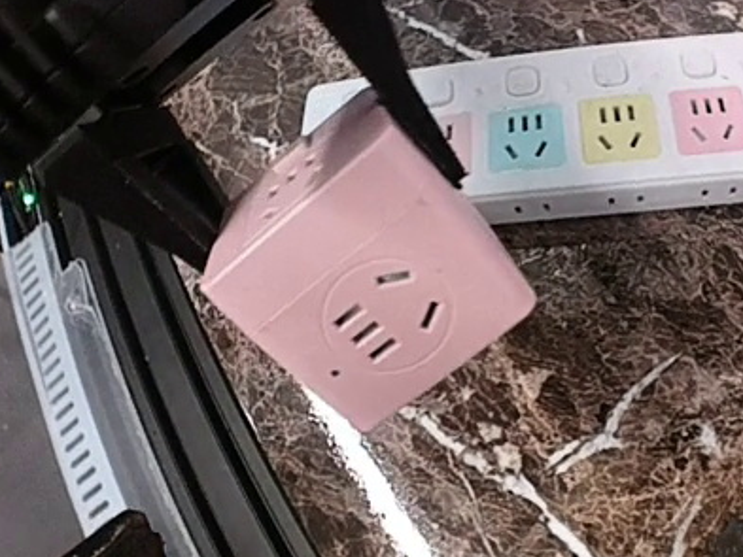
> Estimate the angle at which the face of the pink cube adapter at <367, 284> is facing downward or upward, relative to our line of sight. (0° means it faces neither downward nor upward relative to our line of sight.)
Downward by 26°.
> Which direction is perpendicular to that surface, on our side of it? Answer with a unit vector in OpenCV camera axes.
x=0.09, y=0.42, z=-0.90
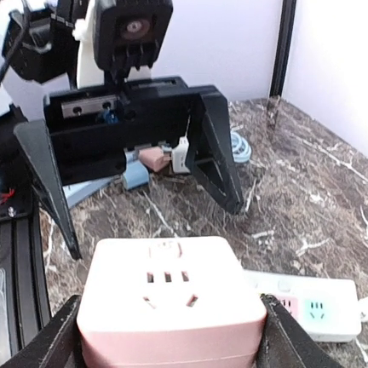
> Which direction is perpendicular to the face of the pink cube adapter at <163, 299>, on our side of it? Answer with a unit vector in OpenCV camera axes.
x=0.04, y=-0.96, z=-0.28
